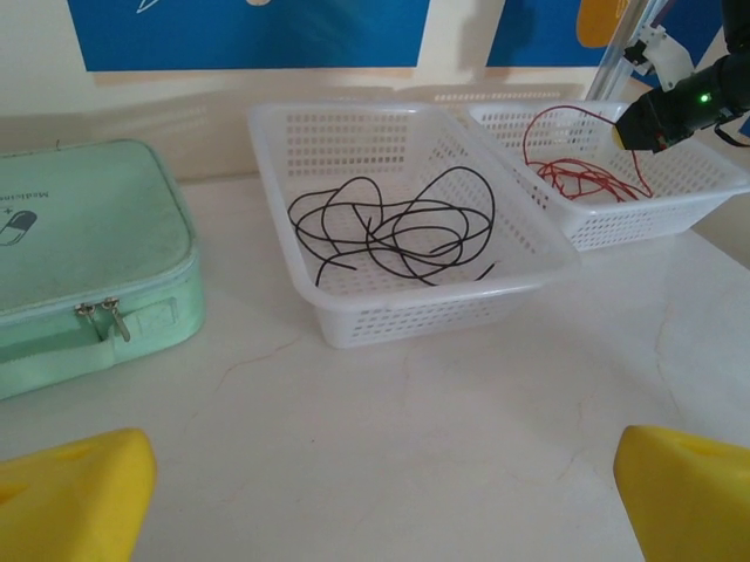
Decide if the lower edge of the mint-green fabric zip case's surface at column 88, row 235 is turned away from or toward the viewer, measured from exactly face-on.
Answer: Toward
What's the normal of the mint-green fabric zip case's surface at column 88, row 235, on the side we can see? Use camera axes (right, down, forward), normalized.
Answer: (0.15, -0.70, -0.70)
